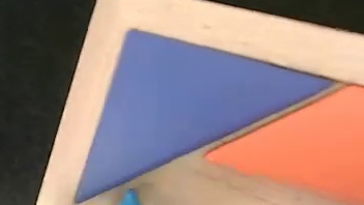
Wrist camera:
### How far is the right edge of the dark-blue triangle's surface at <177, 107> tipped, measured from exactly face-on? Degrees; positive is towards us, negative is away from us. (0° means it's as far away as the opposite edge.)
6

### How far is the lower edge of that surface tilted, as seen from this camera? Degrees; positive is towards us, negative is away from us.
1

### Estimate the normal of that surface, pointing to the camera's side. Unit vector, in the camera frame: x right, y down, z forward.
[-0.09, -0.03, -1.00]

